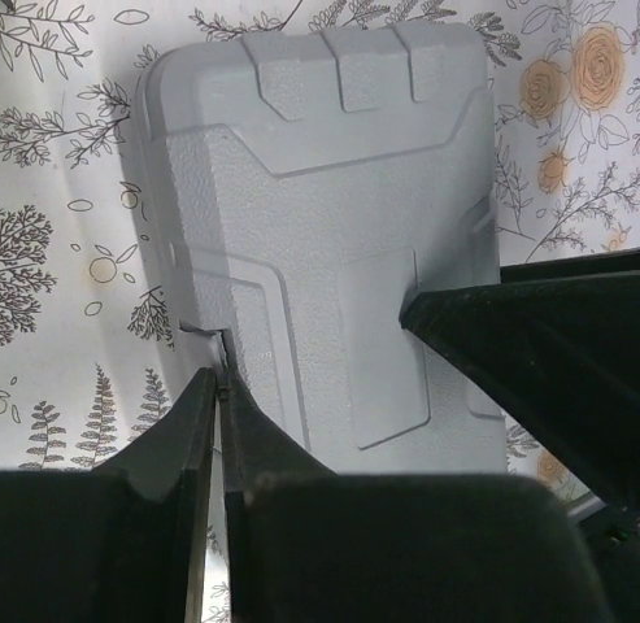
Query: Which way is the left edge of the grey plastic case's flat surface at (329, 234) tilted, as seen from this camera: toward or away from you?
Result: Toward
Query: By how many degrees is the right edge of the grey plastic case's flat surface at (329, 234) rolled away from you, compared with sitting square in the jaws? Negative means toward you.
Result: 22
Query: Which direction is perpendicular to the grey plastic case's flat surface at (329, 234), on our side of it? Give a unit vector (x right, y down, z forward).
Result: x=0.53, y=0.16, z=-0.83
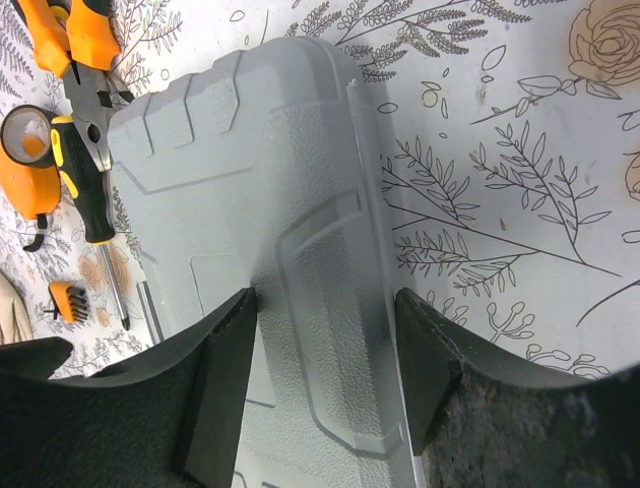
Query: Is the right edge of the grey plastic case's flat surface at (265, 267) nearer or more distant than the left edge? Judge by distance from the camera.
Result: Nearer
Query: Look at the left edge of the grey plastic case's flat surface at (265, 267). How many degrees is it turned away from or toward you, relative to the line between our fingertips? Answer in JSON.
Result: {"direction": "away", "degrees": 32}
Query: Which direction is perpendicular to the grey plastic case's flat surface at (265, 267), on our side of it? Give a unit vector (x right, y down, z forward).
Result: x=-0.55, y=0.25, z=-0.80
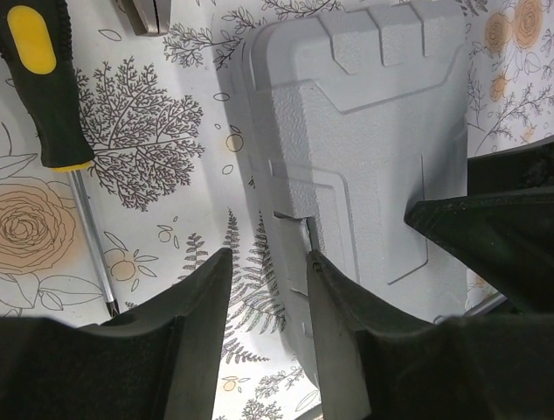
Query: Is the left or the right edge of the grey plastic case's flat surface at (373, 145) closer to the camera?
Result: The left edge
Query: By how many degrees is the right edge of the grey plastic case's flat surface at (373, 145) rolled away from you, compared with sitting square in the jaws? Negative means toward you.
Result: 28
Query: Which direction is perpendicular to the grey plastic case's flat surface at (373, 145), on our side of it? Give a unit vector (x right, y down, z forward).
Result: x=0.47, y=0.22, z=-0.85
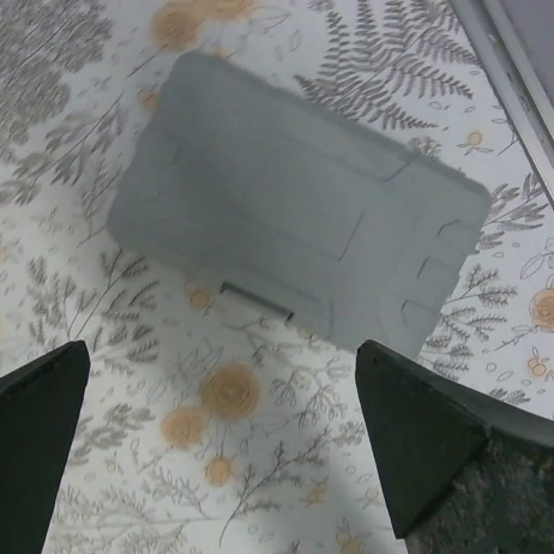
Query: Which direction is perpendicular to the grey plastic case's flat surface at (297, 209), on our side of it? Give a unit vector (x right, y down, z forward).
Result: x=0.09, y=0.05, z=-0.99
